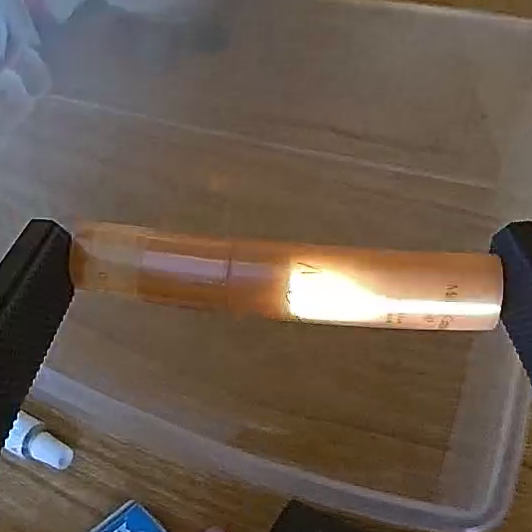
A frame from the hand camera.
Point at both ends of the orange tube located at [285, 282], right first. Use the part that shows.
[502, 294] and [70, 253]
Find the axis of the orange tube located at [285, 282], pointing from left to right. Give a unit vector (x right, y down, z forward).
(0.99, 0.10, -0.08)
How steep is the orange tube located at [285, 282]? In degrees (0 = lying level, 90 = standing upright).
6°
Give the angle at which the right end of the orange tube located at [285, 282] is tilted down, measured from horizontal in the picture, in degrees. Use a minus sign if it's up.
5
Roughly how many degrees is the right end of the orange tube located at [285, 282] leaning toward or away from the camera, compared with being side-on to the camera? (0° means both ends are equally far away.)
3° toward
